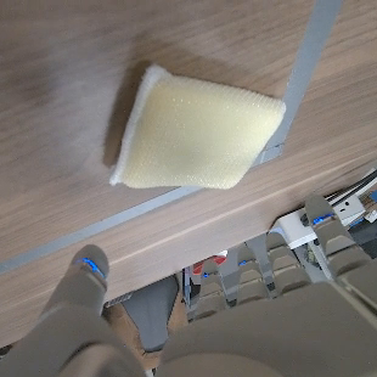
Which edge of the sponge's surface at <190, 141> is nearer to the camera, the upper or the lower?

The upper edge.

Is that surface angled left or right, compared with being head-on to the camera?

Right.

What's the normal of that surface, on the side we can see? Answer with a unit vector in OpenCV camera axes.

[0.35, 0.73, -0.59]

